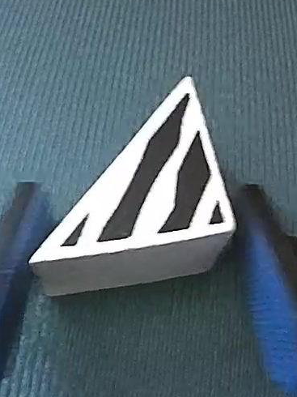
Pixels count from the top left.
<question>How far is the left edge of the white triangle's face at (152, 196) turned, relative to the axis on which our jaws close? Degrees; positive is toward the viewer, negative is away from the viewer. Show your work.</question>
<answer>Normal (right, down, forward): x=-0.01, y=-0.50, z=-0.87
Line between the fingertips: x=1.00, y=0.00, z=0.02
Result: -2</answer>
